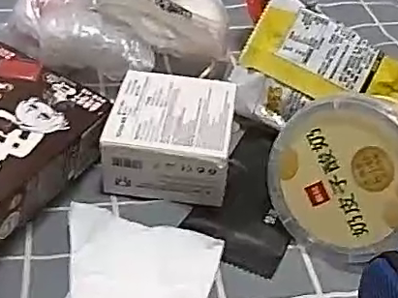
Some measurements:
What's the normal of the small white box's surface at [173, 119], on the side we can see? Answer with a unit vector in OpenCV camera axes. (0.06, -0.75, -0.66)
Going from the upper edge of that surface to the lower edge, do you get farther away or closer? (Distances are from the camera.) closer
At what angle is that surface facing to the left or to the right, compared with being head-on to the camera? to the right by 3 deg
